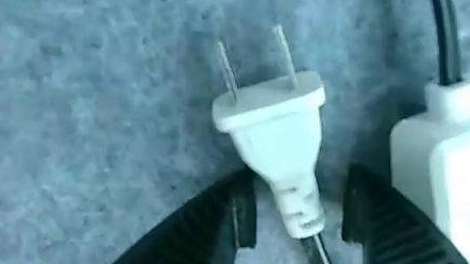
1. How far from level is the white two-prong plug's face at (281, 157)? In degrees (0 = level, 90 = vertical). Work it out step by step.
Normal (right, down, forward): x=-0.03, y=0.47, z=-0.88
Up: x=-0.09, y=0.42, z=-0.90
Result: 4 degrees
